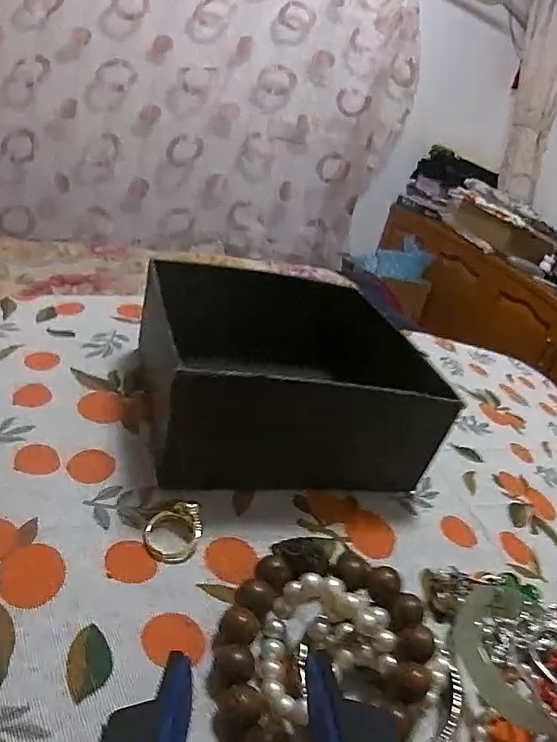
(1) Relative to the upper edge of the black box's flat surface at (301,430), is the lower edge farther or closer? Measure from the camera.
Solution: Farther
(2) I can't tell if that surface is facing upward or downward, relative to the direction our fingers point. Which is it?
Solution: Down
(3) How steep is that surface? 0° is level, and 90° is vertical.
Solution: 89 deg
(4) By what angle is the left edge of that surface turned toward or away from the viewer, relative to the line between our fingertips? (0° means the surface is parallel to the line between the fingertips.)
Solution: Toward by 13 deg
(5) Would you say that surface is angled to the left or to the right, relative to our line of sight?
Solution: Right
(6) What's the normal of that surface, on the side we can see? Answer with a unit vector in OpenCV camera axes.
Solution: (0.26, 0.53, -0.80)
